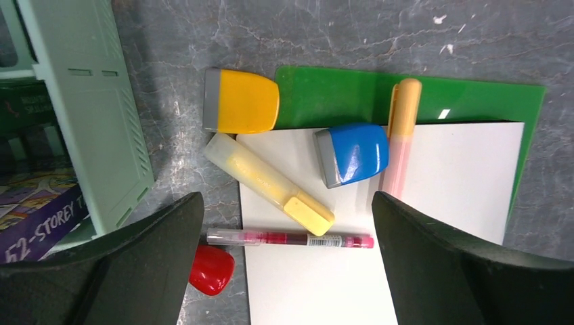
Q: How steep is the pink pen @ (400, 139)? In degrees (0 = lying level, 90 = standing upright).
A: 1 deg
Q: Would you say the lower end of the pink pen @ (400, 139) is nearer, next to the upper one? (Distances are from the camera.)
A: No
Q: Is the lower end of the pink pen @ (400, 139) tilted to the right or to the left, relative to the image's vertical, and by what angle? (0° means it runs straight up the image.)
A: 8 deg to the left
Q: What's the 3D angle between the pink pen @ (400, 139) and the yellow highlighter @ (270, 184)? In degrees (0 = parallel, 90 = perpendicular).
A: 54 deg
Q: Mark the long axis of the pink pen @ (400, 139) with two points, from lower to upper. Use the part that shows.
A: (392, 198) and (408, 78)
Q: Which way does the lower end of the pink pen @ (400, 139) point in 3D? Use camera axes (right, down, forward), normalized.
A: x=-0.02, y=0.96, z=0.28
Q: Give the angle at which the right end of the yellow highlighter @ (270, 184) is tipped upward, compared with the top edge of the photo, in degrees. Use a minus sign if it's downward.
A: -35
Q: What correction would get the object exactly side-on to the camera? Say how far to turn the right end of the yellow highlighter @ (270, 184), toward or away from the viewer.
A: Turn it 10 deg toward the viewer
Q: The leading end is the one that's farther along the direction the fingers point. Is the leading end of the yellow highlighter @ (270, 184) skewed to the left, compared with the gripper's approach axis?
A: Yes
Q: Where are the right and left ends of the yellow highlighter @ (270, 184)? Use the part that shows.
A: (330, 227) and (209, 142)
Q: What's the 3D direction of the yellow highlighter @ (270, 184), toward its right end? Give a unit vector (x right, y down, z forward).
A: x=0.80, y=0.58, z=0.16
